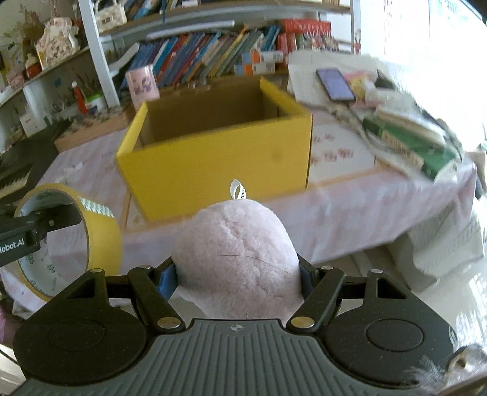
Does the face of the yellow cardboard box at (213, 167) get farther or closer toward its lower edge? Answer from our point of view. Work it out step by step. Normal (right, down, forward): [0.22, 0.67, -0.71]
Result: Farther
